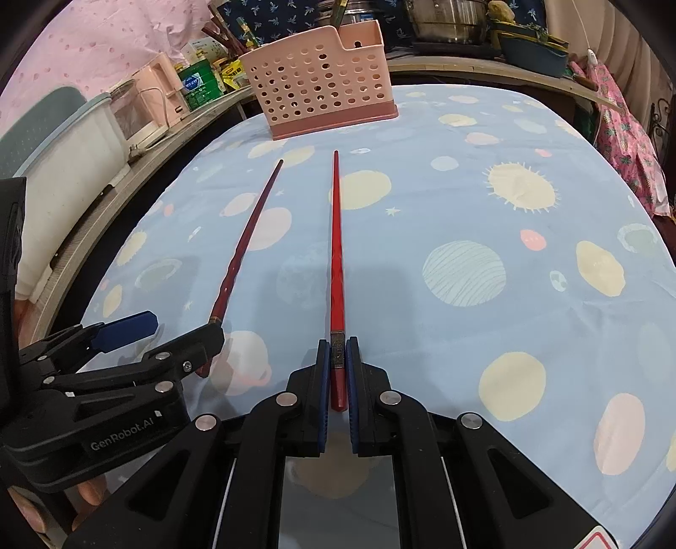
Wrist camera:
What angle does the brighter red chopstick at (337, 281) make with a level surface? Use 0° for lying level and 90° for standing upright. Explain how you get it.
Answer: Ends: lower (338, 412); upper (336, 150)
Axis, upper to lower (right, down, forward): (0.01, 0.78, -0.63)
Up: (-0.25, -0.59, -0.77)
Result: 1°.
